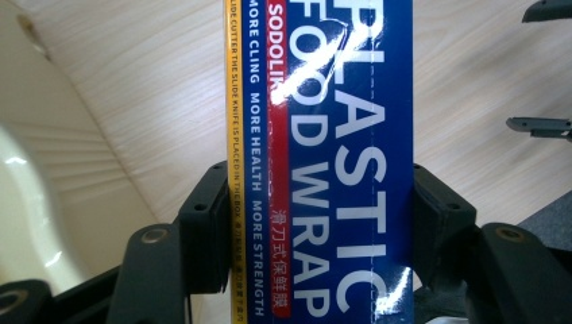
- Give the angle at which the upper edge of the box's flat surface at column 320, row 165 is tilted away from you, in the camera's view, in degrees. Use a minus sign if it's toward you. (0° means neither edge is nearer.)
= -3
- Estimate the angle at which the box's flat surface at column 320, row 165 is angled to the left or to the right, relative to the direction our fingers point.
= 2° to the right.
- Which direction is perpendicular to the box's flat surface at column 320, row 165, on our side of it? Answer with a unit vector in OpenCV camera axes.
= x=0.03, y=0.03, z=-1.00
